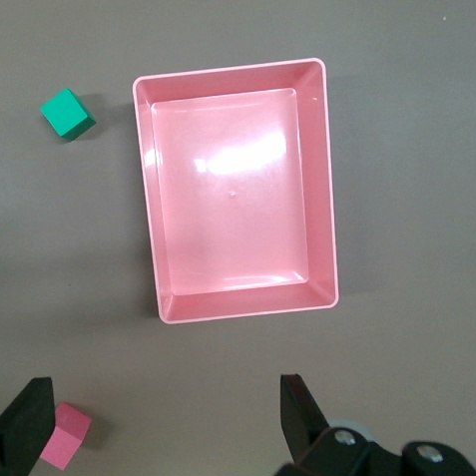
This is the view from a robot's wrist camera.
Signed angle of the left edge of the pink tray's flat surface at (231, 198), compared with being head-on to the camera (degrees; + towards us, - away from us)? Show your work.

Normal (right, down, forward): [0.10, 0.13, -0.99]
Result: 5

